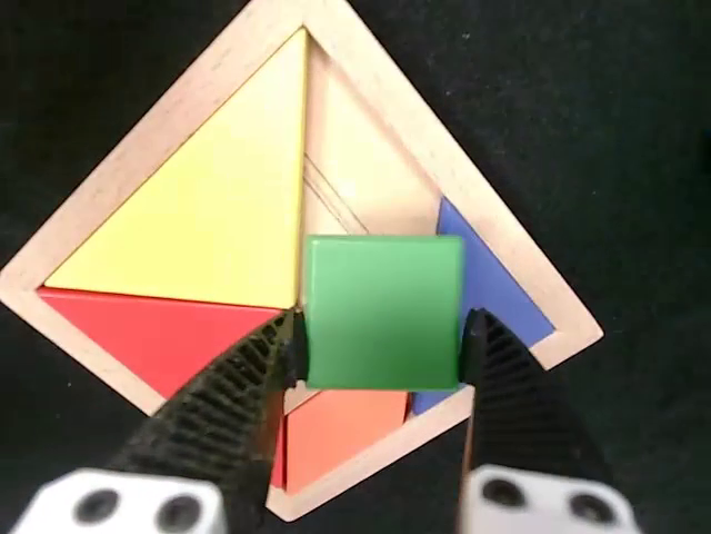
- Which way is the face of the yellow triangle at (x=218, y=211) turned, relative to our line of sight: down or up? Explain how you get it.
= Normal (right, down, forward): x=-0.01, y=0.42, z=-0.91
Result: Down.
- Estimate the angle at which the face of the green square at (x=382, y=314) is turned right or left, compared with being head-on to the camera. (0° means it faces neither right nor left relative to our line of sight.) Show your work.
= Normal (right, down, forward): x=-0.07, y=0.20, z=-0.98
Result: 1° left.
